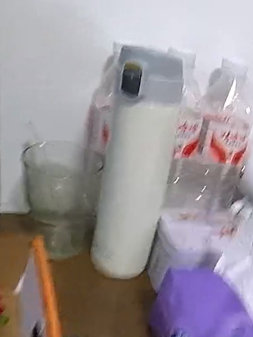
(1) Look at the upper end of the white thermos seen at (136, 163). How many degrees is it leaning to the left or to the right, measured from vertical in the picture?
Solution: 7° right
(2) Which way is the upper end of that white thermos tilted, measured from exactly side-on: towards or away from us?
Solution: towards
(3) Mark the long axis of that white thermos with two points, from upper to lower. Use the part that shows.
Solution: (147, 47) and (117, 279)
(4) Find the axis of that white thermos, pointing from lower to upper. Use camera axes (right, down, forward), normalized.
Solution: [0.12, -0.89, -0.44]
